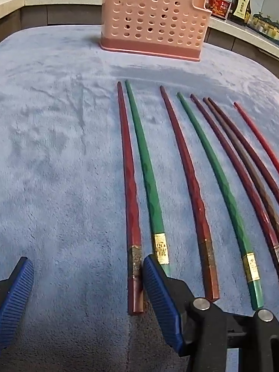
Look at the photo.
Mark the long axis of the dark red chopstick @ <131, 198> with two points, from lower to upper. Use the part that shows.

<135, 315> and <119, 81>

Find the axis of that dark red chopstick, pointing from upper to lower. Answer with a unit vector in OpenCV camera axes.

(0.08, 0.78, -0.63)

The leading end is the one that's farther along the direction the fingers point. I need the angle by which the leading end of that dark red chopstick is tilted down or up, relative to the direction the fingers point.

39° up.

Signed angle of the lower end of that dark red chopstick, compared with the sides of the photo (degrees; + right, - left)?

4

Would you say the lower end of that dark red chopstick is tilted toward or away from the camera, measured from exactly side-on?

Toward.

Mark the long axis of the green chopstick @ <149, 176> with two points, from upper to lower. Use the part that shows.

<126, 80> and <163, 274>

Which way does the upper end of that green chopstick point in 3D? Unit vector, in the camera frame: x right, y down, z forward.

(-0.11, -0.78, 0.61)

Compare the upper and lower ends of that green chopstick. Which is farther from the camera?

Upper.

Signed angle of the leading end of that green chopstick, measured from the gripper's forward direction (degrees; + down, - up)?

-39

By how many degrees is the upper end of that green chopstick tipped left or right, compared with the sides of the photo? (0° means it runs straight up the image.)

11° left.

